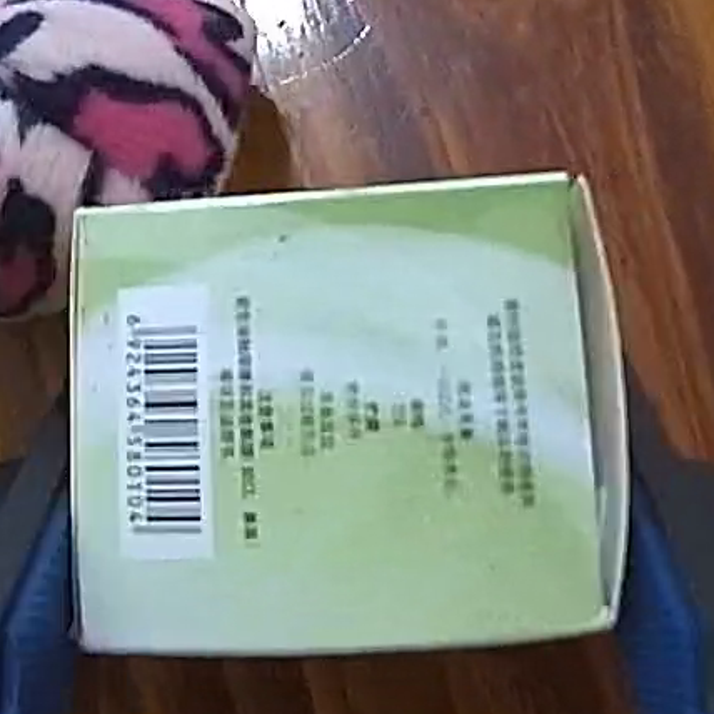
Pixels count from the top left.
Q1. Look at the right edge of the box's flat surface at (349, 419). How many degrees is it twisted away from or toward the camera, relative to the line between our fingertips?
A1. 4° toward.

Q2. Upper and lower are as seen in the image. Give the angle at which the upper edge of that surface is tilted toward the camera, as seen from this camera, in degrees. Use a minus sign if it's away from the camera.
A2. -7

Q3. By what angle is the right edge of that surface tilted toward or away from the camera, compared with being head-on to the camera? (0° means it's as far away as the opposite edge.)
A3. 4° toward.

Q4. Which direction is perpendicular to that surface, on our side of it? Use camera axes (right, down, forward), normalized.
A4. (-0.06, -0.18, -0.98)

